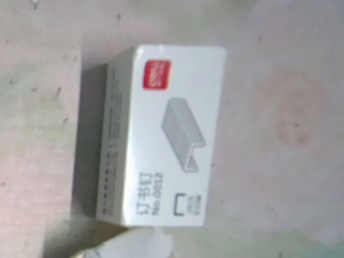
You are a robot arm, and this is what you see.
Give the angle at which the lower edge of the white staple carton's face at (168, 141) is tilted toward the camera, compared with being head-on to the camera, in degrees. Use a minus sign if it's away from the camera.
4

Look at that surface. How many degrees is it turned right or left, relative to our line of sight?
41 degrees right

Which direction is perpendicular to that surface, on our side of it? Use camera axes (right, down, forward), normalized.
[0.66, -0.08, -0.75]

